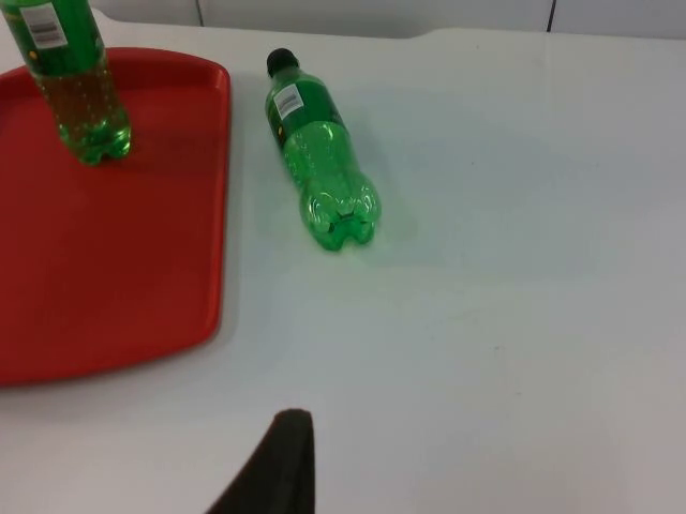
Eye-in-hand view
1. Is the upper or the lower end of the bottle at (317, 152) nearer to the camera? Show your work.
Ends: lower (356, 246); upper (275, 50)
Axis, upper to lower (right, down, forward): x=0.31, y=0.78, z=-0.54
Result: lower
